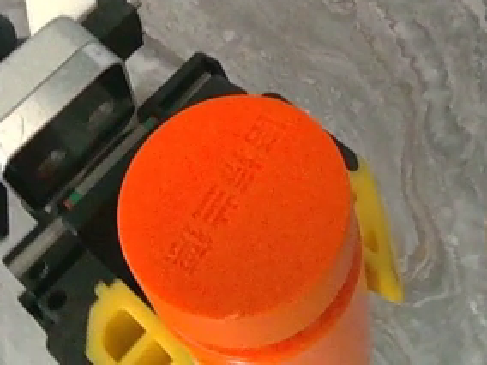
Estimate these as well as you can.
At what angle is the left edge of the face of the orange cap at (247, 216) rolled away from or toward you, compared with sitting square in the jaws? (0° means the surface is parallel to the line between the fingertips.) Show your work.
Normal (right, down, forward): x=-0.14, y=-0.38, z=-0.91
Line between the fingertips: x=1.00, y=-0.02, z=0.01
Result: away by 8°
